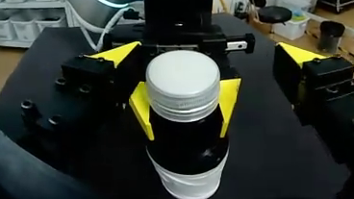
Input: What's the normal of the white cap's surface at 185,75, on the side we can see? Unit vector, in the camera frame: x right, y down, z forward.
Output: x=-0.11, y=-0.56, z=-0.82
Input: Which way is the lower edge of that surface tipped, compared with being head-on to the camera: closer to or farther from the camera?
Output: closer
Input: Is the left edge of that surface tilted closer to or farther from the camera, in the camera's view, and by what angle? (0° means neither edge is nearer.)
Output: 6° farther
